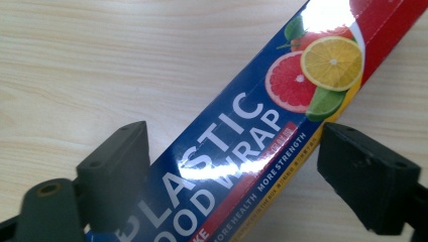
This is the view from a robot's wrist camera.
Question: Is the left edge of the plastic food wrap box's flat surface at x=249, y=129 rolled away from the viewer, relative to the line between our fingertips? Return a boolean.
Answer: true

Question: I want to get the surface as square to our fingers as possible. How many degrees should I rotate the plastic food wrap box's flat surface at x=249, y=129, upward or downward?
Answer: turn it 36 degrees down

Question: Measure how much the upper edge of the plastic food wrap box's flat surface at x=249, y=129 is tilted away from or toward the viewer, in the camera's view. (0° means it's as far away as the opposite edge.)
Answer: 16 degrees away

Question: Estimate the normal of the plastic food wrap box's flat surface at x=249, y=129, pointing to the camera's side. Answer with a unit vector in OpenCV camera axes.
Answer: x=-0.17, y=-0.30, z=-0.94

